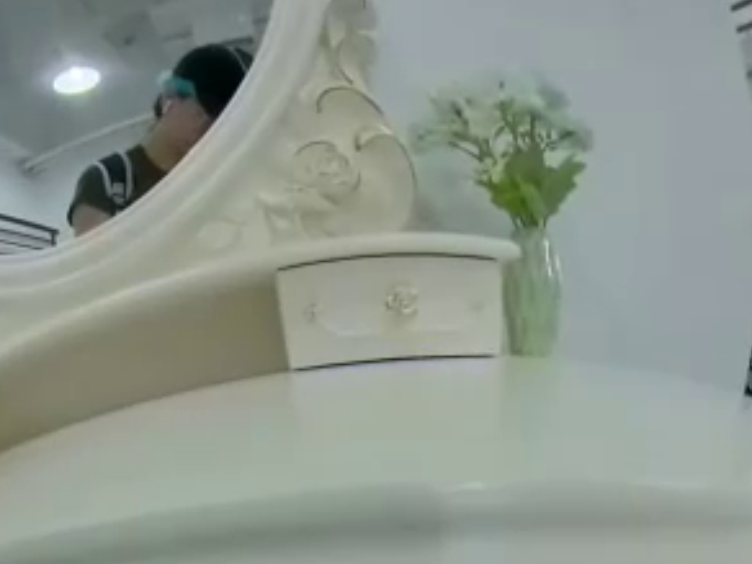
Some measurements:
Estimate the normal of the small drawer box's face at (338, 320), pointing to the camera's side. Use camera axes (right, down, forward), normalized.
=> x=-0.01, y=-0.05, z=-1.00
